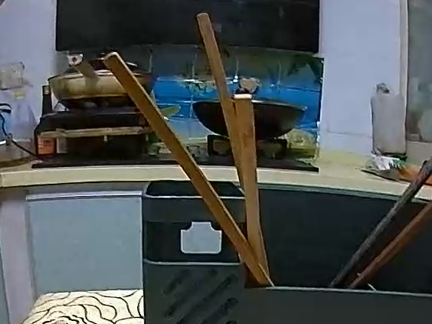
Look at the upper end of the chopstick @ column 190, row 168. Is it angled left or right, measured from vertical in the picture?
left

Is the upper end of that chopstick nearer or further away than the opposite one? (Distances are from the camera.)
nearer

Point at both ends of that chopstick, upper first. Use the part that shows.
column 107, row 54 and column 267, row 287

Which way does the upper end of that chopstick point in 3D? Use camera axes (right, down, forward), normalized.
(-0.49, -0.79, -0.37)

